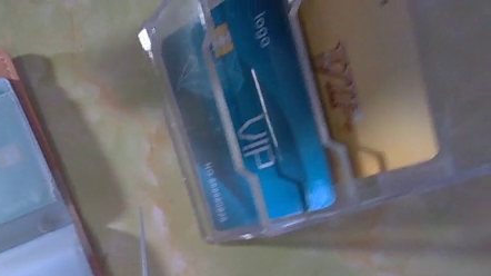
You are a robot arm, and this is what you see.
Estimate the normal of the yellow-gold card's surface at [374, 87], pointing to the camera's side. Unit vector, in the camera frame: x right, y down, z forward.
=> (-0.40, 0.06, -0.91)
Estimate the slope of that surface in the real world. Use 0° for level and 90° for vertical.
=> 41 deg
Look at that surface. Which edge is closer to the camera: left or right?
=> right
